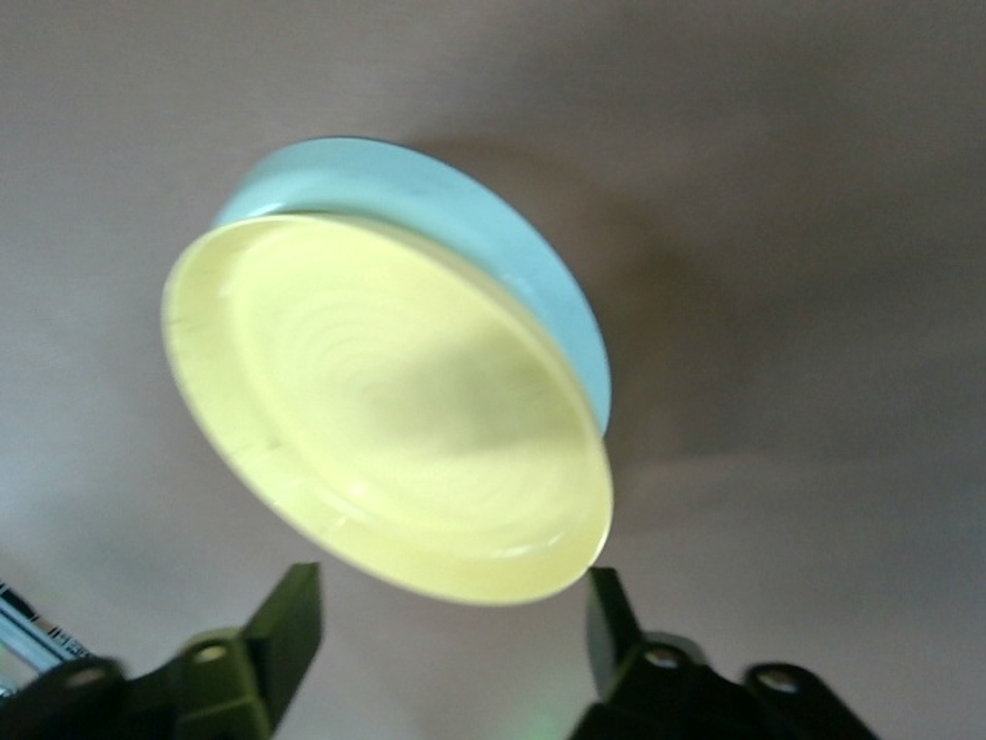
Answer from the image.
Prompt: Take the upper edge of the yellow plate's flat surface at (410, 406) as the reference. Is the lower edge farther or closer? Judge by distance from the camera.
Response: farther

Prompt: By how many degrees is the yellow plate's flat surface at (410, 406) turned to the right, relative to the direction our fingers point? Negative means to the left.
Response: -27

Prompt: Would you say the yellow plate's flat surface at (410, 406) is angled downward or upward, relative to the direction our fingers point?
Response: downward

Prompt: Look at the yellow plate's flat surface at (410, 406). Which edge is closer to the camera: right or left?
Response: the right edge

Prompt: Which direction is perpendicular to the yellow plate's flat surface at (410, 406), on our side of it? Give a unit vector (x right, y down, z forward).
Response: [-0.39, 0.55, -0.74]

